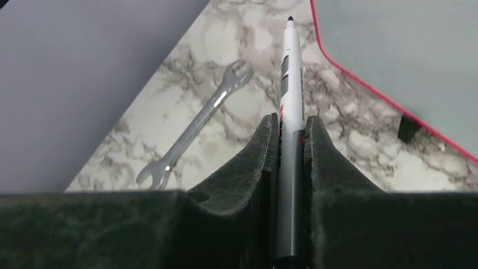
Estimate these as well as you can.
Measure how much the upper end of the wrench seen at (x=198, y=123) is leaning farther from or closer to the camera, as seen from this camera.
Closer by 4°.
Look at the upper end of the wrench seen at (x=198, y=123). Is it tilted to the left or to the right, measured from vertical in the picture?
Right.
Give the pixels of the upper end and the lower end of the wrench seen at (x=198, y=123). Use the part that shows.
(x=247, y=63) and (x=145, y=188)
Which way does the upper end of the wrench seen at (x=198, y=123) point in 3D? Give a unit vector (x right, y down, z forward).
x=0.61, y=-0.79, z=-0.03
